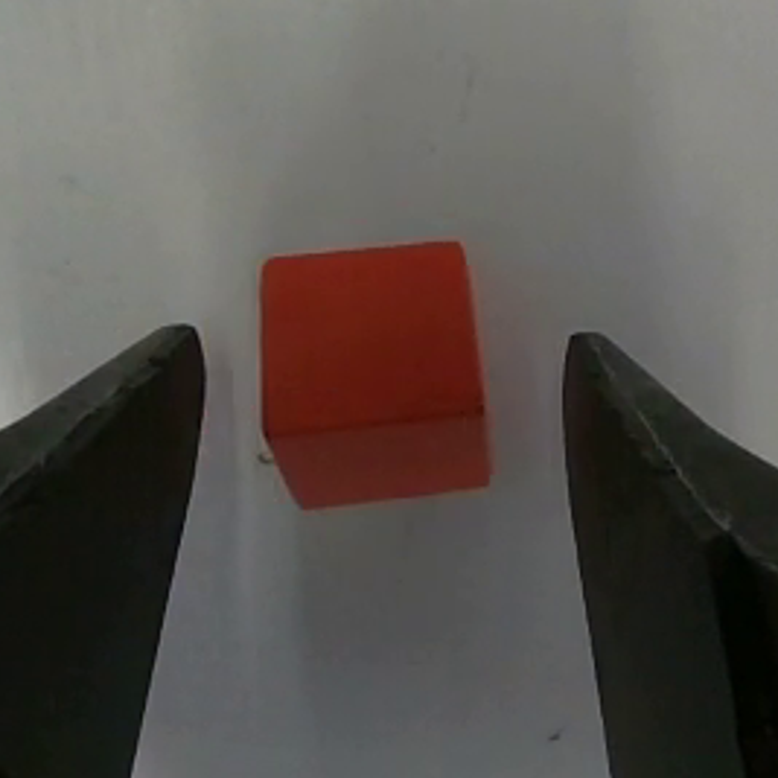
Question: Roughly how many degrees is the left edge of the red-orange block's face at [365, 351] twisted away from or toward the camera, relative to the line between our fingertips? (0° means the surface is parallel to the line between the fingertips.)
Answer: toward by 5 degrees

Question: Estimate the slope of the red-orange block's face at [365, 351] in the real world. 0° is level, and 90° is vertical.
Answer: 39 degrees

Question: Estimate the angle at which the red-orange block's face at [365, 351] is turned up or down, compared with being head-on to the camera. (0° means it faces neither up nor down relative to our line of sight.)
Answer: up by 21 degrees

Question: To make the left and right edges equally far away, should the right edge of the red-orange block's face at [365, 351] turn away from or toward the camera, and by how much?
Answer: turn it toward the camera by 3 degrees

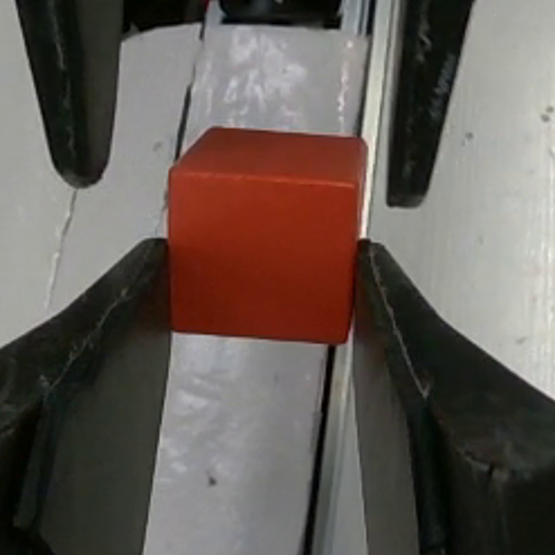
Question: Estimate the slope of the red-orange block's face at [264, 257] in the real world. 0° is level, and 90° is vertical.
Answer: 37 degrees

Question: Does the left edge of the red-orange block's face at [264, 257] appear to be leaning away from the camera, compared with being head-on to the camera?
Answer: yes

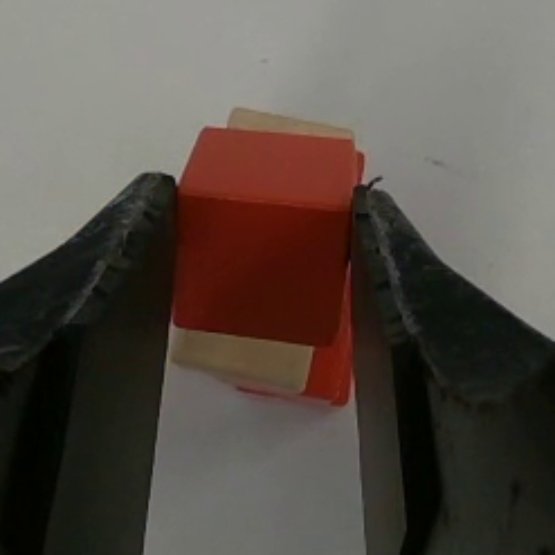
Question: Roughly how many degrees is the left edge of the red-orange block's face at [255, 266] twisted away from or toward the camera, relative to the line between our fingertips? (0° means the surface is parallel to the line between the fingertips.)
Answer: away by 4 degrees

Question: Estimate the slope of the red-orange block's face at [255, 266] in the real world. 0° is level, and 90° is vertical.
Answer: 46 degrees

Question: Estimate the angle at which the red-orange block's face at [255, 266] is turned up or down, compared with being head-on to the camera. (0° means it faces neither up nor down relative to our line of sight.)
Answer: down by 35 degrees

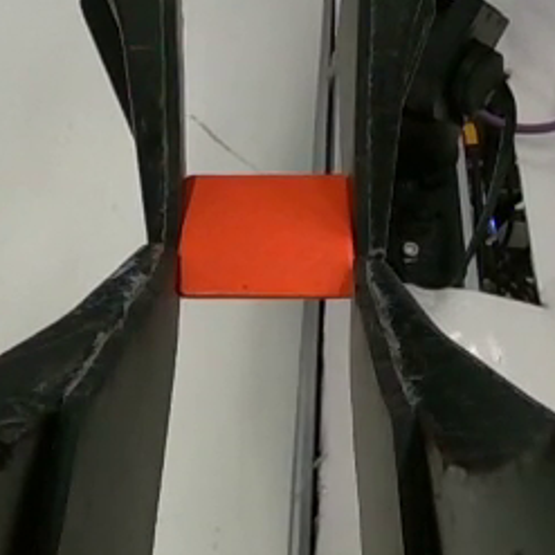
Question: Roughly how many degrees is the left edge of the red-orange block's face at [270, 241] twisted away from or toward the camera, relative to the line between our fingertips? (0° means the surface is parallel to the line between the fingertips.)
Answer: toward by 1 degree

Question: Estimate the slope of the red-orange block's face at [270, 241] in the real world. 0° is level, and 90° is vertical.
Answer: 4 degrees

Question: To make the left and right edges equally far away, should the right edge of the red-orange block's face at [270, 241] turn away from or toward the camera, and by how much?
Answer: 0 degrees

